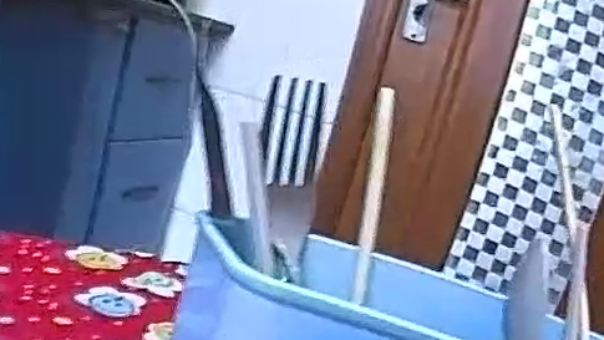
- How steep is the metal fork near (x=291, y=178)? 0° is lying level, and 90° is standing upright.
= 73°
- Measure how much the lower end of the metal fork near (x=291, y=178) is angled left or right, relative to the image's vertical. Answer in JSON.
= {"direction": "left", "degrees": 3}
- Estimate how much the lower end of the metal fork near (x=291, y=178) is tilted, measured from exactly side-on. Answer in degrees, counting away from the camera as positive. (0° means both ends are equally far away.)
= -2
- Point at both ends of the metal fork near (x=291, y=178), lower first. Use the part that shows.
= (x=283, y=280) and (x=295, y=77)
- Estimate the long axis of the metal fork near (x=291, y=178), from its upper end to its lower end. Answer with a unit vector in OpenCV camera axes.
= (-0.09, 1.00, -0.04)
